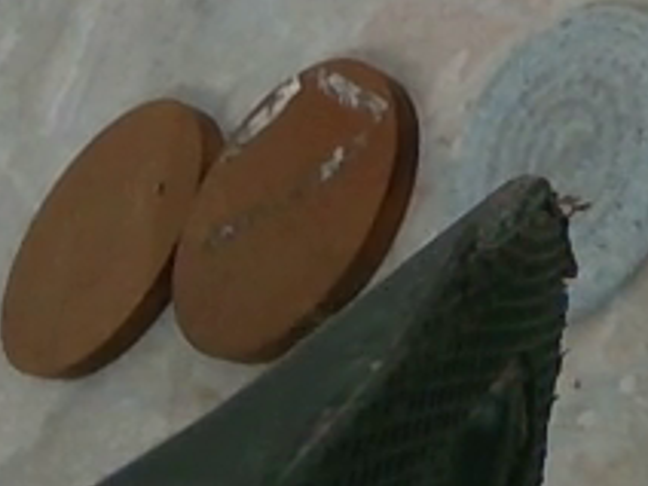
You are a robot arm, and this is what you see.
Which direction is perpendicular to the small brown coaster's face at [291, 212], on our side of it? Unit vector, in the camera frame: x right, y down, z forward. x=-0.74, y=-0.31, z=-0.59
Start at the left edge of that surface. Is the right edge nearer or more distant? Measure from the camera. Nearer.
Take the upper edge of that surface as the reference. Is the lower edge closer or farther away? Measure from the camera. Closer.
